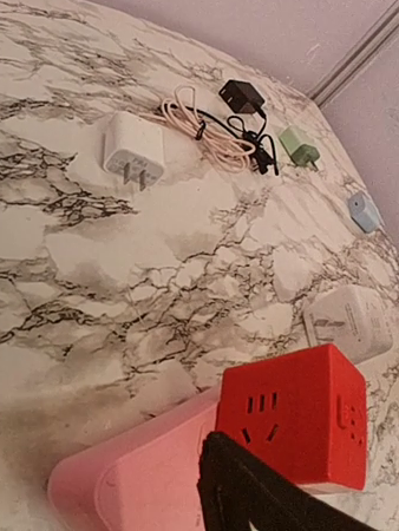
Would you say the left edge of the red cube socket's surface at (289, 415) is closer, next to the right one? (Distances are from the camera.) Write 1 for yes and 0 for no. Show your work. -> Normal (right, down, forward): x=-0.60, y=-0.48, z=-0.64
Result: 0
